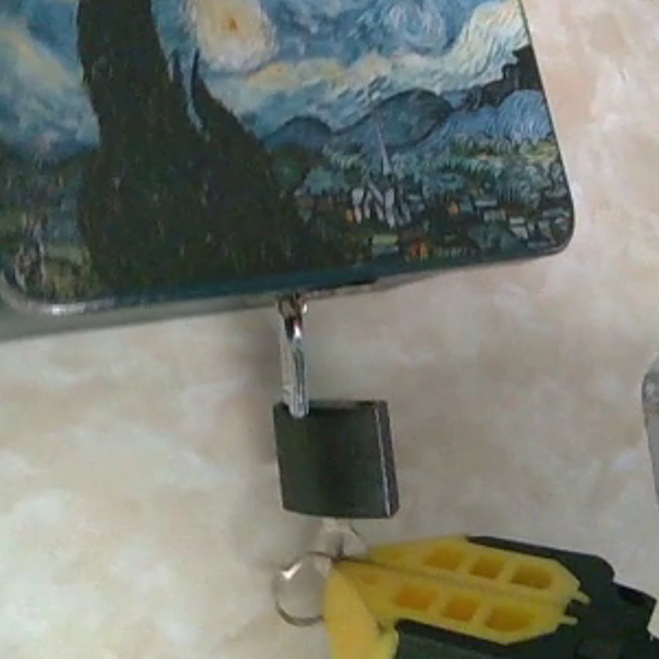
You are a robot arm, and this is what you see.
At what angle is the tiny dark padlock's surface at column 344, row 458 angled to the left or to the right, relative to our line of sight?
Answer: To the left by 18°.
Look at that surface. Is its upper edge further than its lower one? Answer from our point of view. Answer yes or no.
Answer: No.
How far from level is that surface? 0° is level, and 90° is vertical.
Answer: 59°.
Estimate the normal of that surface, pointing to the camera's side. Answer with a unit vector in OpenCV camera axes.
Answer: [-0.31, 0.19, -0.93]
